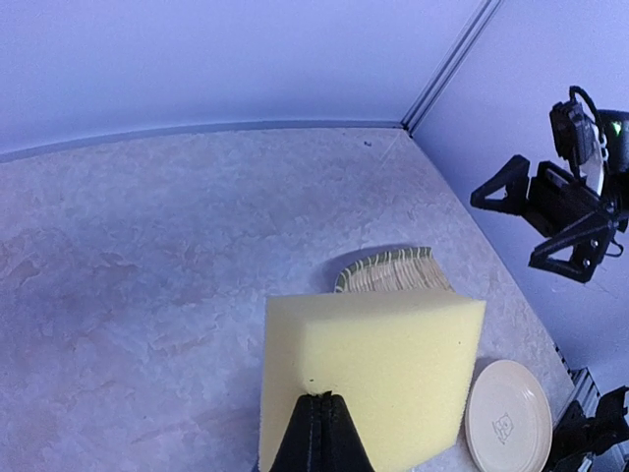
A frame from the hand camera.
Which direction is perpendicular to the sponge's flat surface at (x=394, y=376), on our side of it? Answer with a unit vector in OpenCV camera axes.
x=0.49, y=0.05, z=-0.87

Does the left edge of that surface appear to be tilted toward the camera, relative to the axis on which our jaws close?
Yes.

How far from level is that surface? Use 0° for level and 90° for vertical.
38°.

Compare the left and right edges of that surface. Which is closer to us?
Left.

